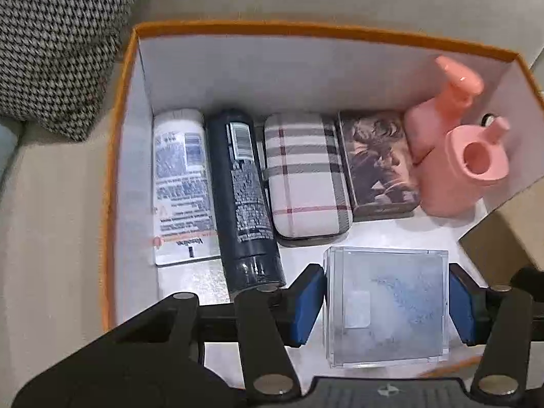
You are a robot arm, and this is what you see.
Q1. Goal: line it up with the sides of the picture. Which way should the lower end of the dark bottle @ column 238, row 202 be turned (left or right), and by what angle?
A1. turn it 9° left

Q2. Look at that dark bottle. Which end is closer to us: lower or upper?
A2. the lower end

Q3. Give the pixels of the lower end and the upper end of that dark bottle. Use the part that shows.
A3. column 255, row 293 and column 228, row 110

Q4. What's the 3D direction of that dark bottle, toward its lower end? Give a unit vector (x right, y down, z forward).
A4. (0.17, 0.93, -0.32)

